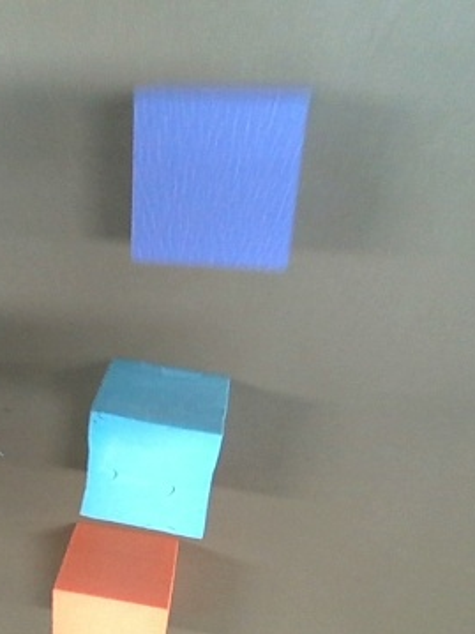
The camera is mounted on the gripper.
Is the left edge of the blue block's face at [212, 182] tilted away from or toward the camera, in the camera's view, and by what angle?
1° away

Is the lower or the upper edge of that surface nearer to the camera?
upper

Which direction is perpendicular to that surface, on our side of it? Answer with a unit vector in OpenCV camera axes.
[0.01, 0.32, -0.95]

